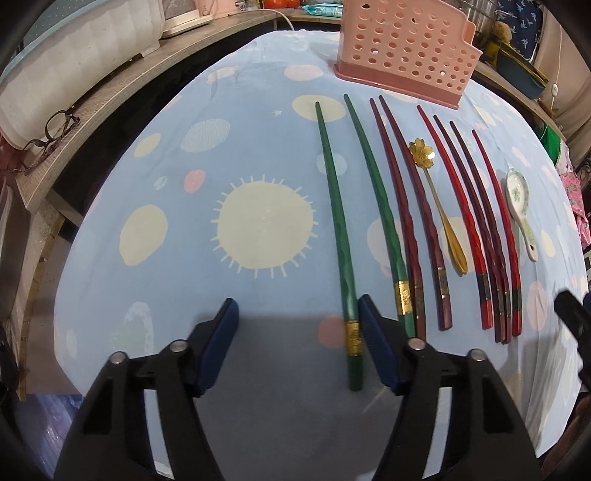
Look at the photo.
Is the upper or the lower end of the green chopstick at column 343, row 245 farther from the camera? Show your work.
Ends: upper column 316, row 102; lower column 356, row 390
Axis, lower to upper (right, down, forward): [-0.05, -0.91, 0.42]
Result: the upper end
